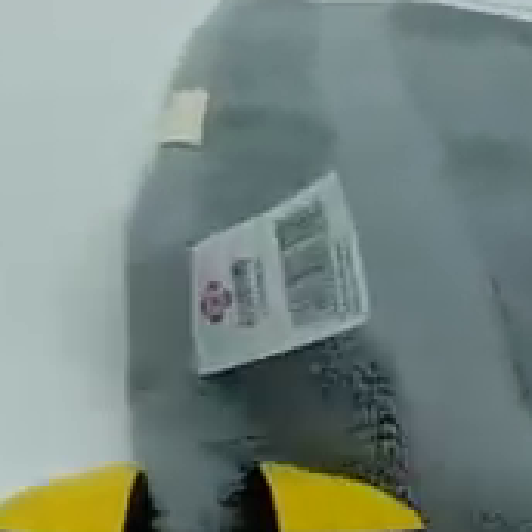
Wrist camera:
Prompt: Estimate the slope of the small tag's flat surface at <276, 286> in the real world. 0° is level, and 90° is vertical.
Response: 37°

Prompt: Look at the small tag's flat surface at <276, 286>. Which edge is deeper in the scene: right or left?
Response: left

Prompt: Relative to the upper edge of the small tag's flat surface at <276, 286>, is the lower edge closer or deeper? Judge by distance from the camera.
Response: closer

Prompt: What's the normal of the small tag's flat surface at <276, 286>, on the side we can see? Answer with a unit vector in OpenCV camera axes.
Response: x=-0.48, y=-0.52, z=-0.71

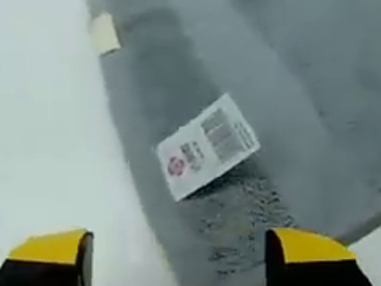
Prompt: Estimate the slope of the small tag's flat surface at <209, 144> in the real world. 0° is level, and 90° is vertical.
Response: 22°

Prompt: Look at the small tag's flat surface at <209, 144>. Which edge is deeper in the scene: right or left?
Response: left

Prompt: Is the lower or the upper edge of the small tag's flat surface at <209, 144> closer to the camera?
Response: lower

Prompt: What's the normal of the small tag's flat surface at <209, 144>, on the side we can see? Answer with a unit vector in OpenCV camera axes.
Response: x=-0.44, y=-0.39, z=-0.81

